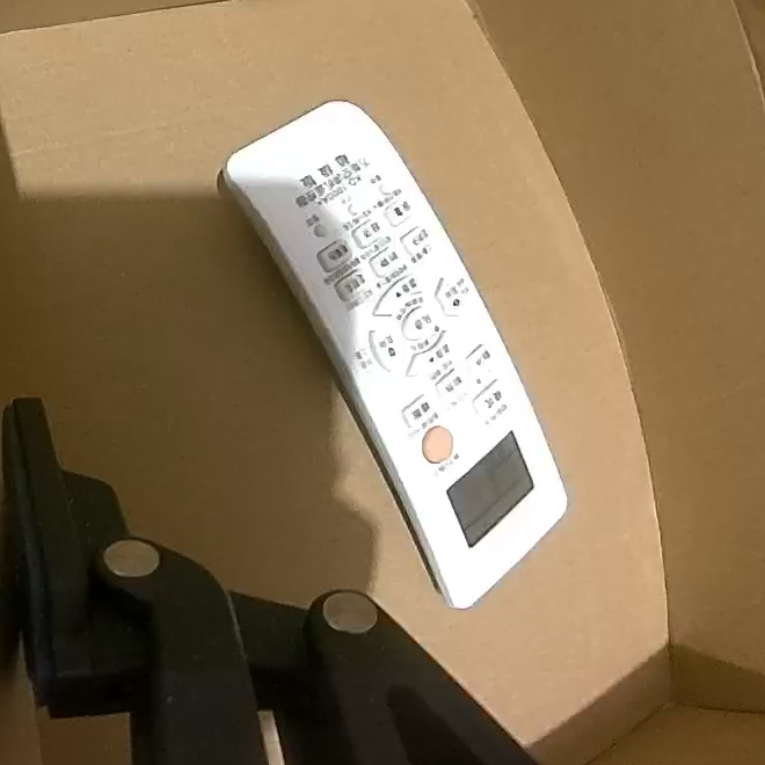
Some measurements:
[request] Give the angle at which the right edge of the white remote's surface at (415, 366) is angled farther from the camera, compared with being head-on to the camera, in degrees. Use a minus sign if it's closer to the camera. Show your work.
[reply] Normal (right, down, forward): (0.48, -0.08, -0.87)
Result: 32
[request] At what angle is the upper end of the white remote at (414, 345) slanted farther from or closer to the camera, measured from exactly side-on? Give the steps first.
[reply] Ends: upper (284, 119); lower (512, 583)
Axis, lower to upper (right, down, forward): (-0.47, -0.86, -0.18)
Result: 10° closer
